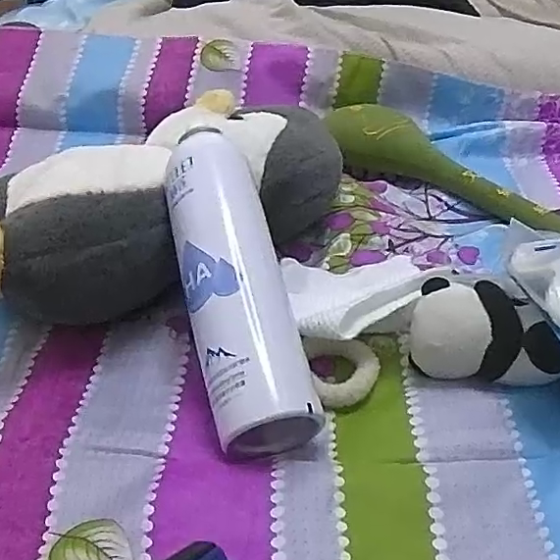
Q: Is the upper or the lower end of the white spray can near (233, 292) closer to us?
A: Lower
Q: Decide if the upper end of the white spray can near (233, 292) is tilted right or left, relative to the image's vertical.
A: Left
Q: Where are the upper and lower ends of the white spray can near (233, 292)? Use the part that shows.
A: (194, 132) and (279, 452)
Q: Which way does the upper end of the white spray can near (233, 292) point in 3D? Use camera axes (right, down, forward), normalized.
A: (-0.26, -0.81, 0.53)
